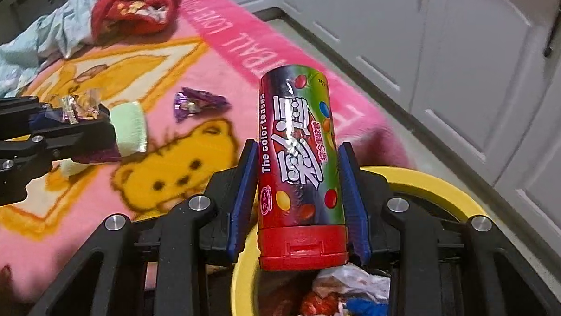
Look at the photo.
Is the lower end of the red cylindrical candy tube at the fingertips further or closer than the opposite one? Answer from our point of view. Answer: Closer
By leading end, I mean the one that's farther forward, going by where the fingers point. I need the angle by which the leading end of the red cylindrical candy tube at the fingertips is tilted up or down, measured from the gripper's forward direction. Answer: 37° up
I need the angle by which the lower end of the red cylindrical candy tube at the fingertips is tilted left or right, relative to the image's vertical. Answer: 2° right
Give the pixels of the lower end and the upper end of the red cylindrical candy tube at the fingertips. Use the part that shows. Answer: (303,271) and (296,64)
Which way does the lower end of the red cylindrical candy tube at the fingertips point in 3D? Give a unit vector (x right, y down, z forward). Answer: [0.00, 0.93, -0.37]
